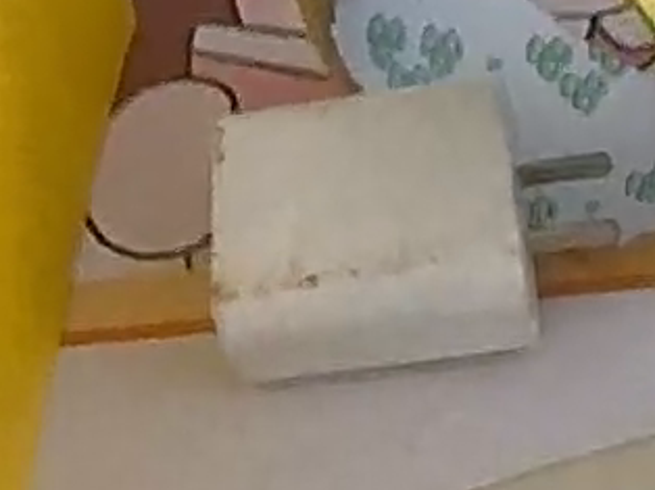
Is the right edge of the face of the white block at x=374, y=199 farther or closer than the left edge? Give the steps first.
Normal (right, down, forward): (-0.23, -0.48, -0.85)
Result: Closer.
